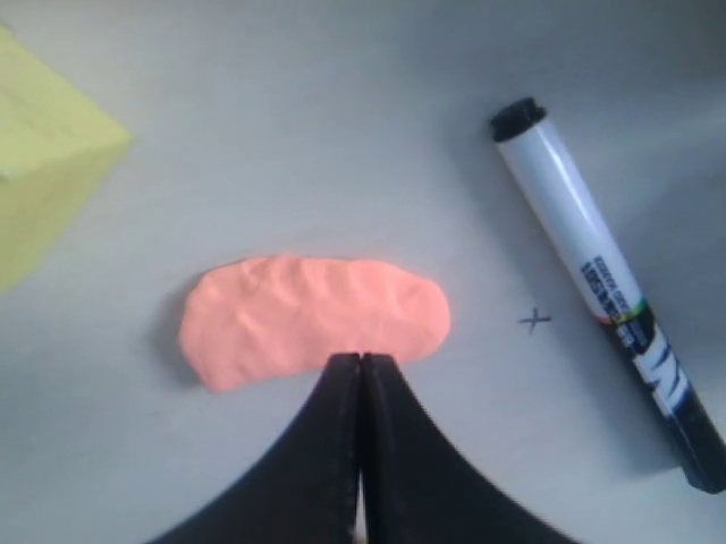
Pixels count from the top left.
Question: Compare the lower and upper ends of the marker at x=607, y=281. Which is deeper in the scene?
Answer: lower

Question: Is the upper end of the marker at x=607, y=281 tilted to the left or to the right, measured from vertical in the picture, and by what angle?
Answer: left by 30°

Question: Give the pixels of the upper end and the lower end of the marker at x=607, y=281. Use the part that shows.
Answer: x=507, y=106 and x=725, y=490

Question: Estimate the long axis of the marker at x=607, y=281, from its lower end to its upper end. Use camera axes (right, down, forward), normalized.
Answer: [-0.55, -0.79, -0.27]

